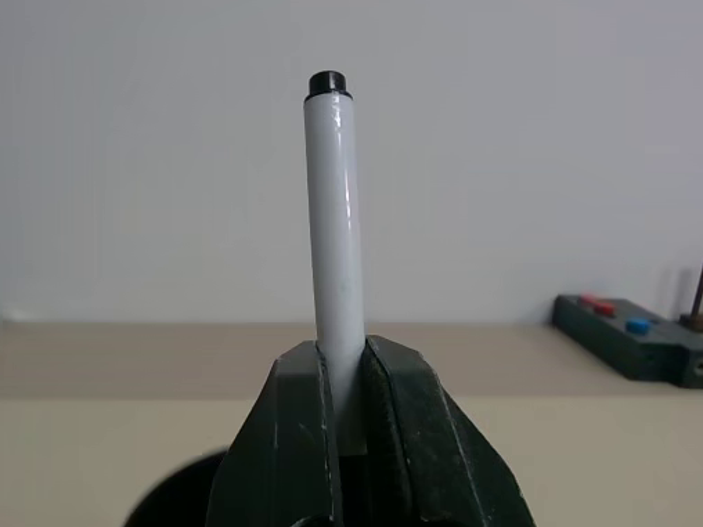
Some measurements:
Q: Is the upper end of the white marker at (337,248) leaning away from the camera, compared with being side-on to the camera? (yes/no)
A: Yes
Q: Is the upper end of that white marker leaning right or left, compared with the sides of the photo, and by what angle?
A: Left by 3°
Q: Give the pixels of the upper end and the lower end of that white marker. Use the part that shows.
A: (326,71) and (346,416)
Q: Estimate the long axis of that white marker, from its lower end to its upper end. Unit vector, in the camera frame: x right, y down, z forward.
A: x=-0.06, y=-0.98, z=0.20
